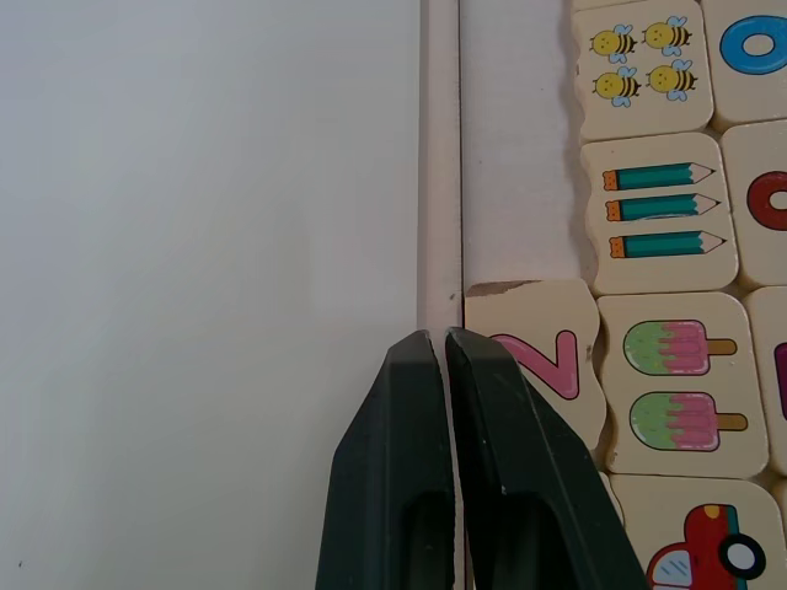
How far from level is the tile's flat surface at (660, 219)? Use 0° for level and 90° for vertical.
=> 1 degree
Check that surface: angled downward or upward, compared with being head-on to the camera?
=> upward
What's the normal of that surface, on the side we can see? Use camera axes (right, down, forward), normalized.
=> x=-0.27, y=-0.24, z=-0.93
